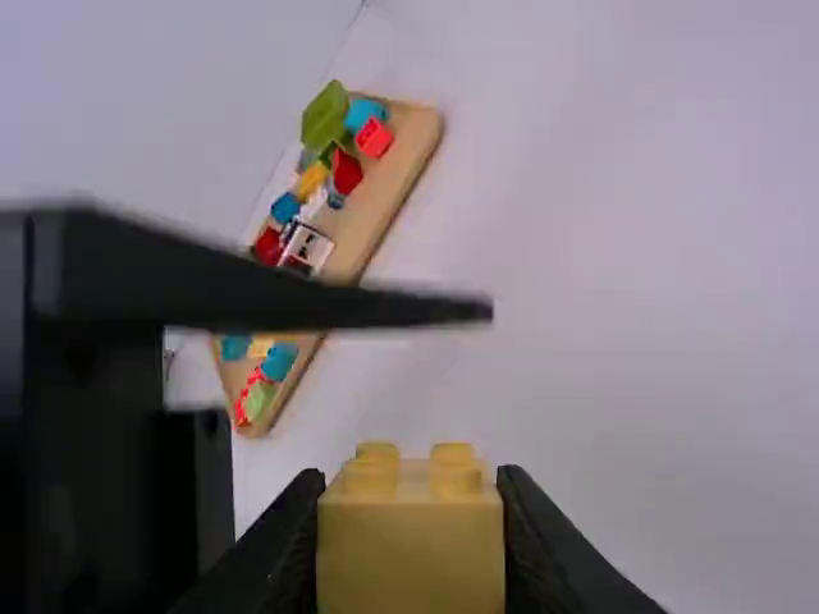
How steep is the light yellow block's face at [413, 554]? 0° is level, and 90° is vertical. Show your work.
Normal (right, down, forward): x=-0.04, y=-0.07, z=-1.00
Up: x=-0.71, y=-0.35, z=-0.61
Result: 49°.
